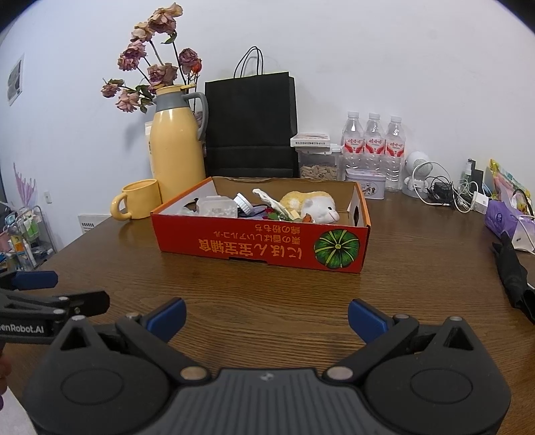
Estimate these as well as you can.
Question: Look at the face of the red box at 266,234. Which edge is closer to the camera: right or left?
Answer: Right

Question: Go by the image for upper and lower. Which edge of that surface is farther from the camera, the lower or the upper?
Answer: Lower

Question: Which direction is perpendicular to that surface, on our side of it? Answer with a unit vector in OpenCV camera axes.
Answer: (-0.25, 0.42, -0.87)

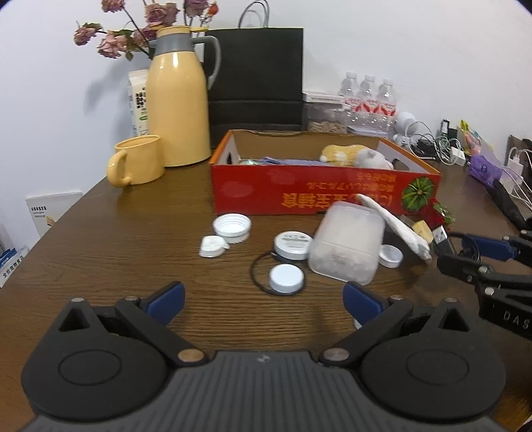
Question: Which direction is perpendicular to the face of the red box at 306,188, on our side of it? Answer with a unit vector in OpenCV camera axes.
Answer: (0.03, 0.54, -0.84)

